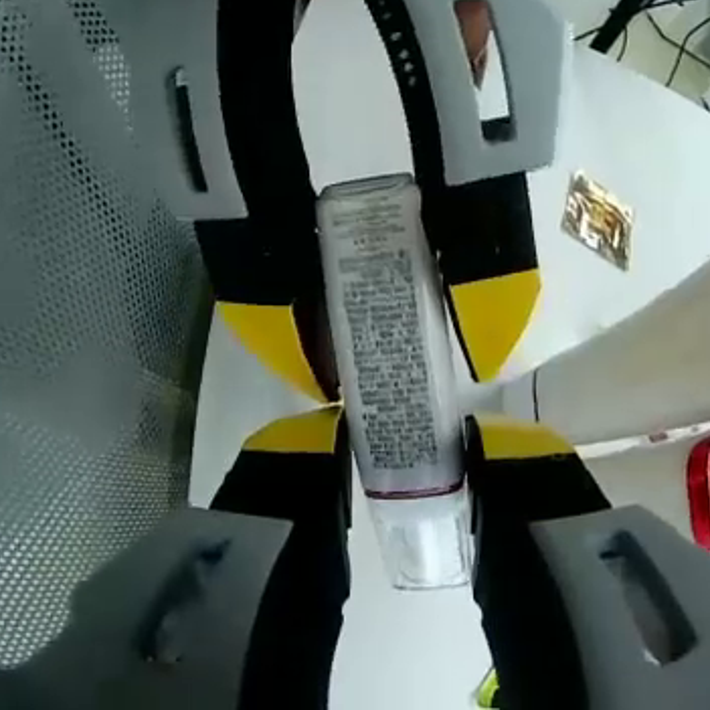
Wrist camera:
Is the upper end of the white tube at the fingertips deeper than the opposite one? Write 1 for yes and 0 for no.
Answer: 0
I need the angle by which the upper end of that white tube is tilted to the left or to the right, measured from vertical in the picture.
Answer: 10 degrees to the left
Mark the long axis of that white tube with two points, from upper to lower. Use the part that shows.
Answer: (365, 179) and (439, 588)
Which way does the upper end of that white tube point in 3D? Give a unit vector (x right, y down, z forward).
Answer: (-0.16, -0.97, -0.16)
